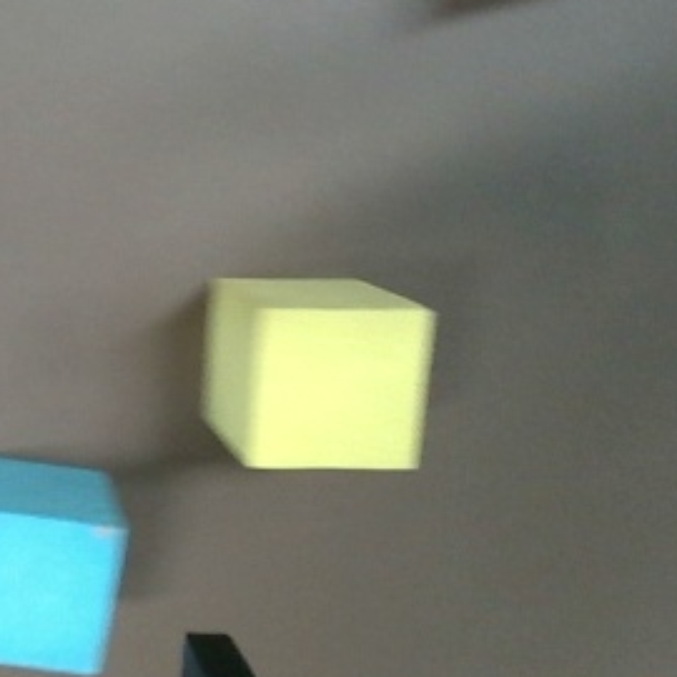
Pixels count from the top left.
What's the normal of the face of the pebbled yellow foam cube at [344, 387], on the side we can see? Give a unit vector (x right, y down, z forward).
[0.35, 0.20, -0.92]
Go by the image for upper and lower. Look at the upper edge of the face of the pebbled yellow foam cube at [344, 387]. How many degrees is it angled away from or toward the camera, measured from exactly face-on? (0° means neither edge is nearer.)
15 deg toward the camera
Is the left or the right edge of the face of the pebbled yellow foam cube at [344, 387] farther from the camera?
the right edge
